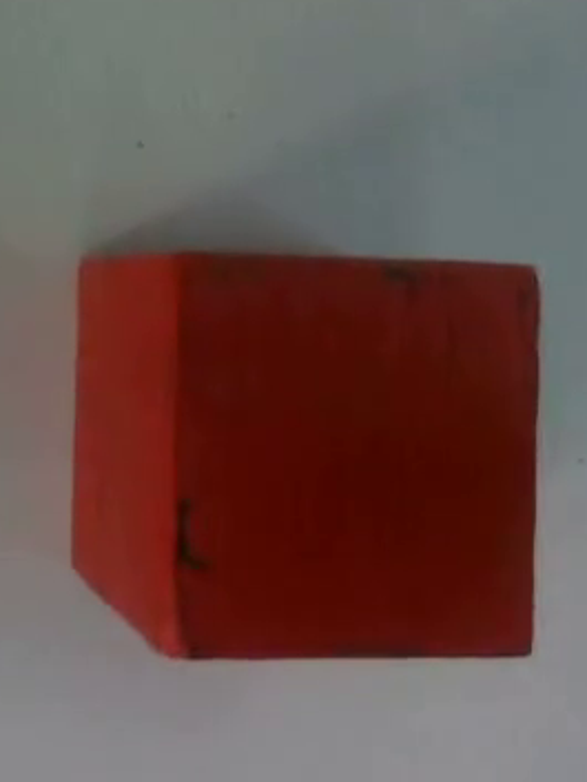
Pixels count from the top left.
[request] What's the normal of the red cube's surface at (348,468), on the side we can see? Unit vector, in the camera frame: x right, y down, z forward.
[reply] [0.36, 0.05, -0.93]
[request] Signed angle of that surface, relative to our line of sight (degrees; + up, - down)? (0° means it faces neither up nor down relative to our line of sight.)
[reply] -6
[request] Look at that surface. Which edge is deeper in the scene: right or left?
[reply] Right.
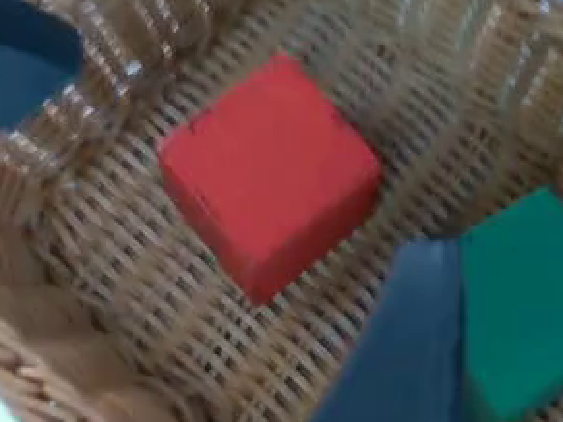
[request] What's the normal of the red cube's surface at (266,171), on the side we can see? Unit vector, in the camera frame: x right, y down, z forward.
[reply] [-0.02, -0.31, -0.95]
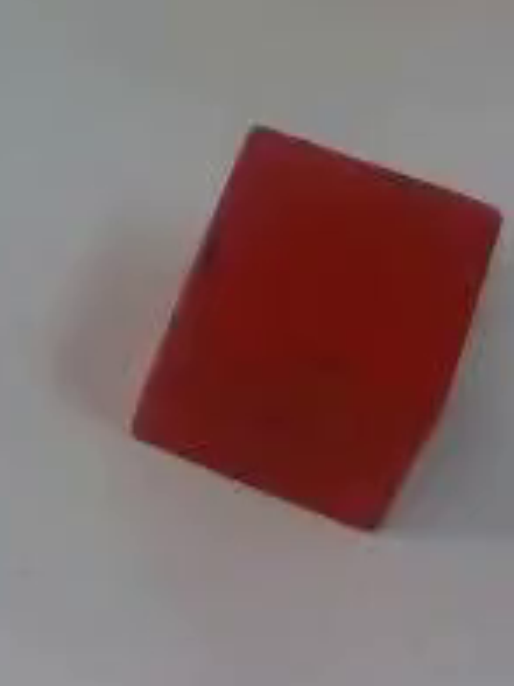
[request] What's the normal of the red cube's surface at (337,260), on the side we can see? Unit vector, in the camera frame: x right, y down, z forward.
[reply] [0.21, -0.54, -0.82]
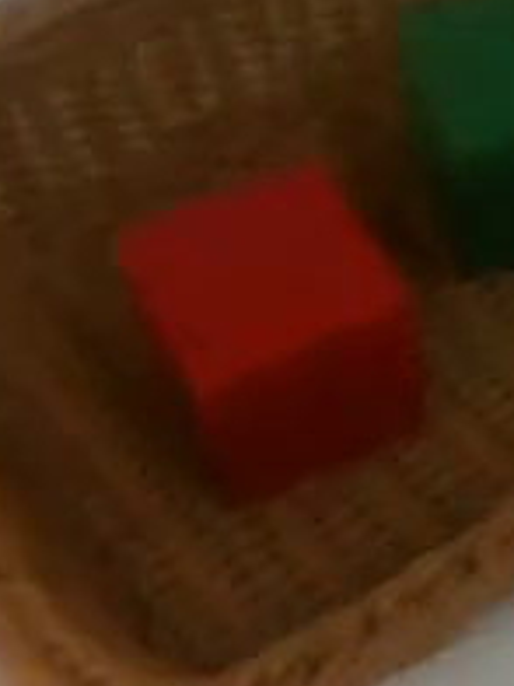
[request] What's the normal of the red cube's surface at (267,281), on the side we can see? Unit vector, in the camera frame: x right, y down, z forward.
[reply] [-0.11, -0.58, -0.81]
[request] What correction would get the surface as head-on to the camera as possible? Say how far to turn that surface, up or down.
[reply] Turn it down by 37 degrees.
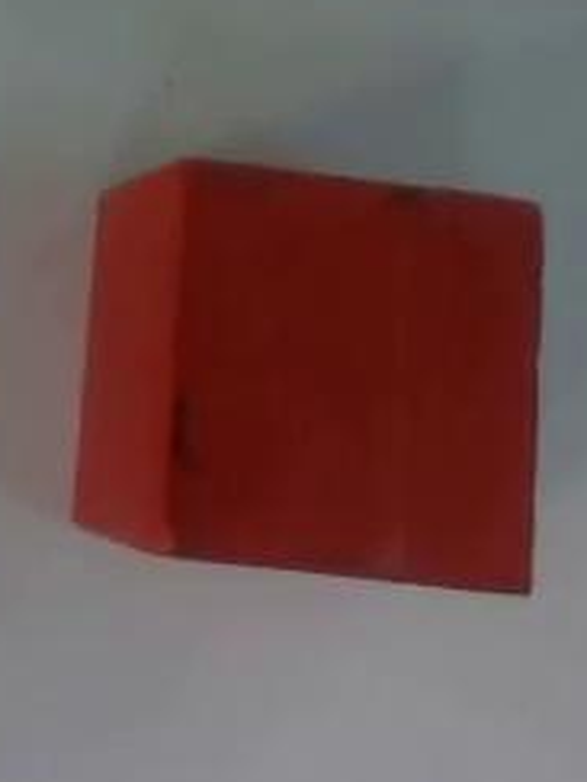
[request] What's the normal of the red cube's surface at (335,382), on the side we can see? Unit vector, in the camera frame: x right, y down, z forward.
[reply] [0.30, -0.04, -0.95]
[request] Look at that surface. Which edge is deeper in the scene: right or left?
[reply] Right.
